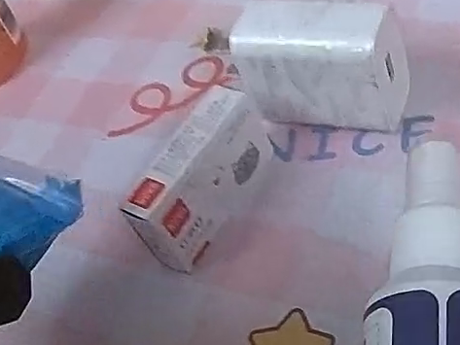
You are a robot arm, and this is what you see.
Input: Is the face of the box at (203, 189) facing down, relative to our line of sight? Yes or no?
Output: yes
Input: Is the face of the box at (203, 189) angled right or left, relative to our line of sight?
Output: right
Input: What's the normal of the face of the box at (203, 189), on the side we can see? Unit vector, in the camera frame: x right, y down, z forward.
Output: x=0.74, y=0.24, z=-0.63
